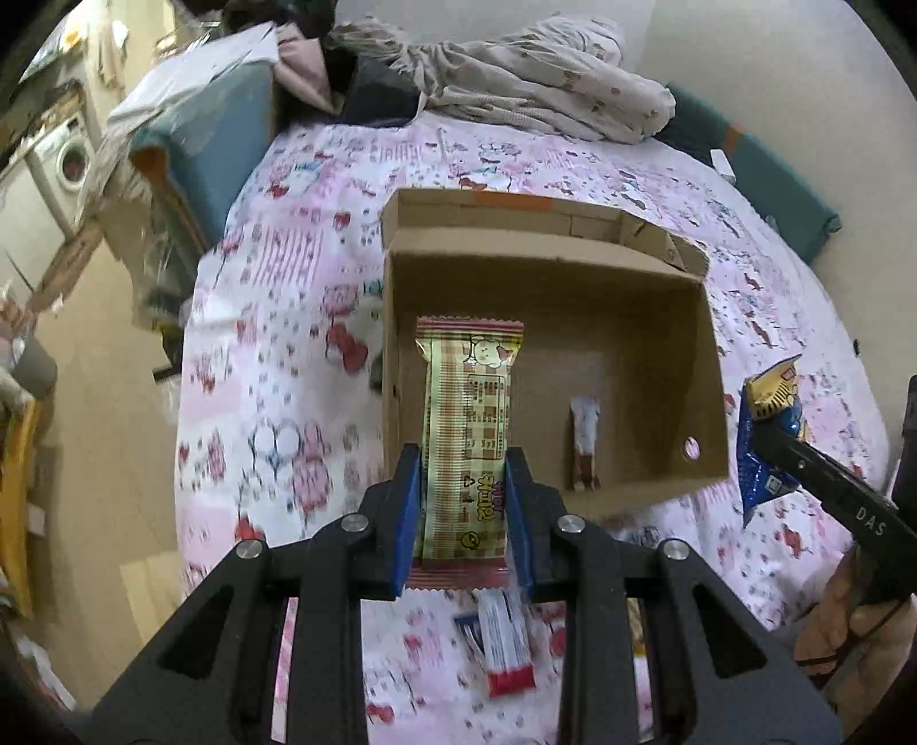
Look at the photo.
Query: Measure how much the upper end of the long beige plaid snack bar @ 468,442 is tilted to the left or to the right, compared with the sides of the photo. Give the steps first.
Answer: Ends: upper 475,318; lower 459,565
Result: 4° right
